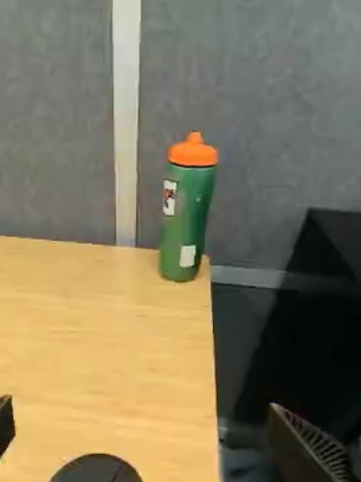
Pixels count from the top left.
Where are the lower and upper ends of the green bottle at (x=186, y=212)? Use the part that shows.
(x=177, y=282) and (x=196, y=131)
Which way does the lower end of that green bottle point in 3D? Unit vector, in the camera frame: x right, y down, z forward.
[-0.10, 0.92, 0.37]
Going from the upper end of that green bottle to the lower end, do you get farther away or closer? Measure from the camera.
Farther away
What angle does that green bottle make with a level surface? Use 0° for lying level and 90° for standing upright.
87°
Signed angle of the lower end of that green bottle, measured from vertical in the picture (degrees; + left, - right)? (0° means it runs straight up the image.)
7
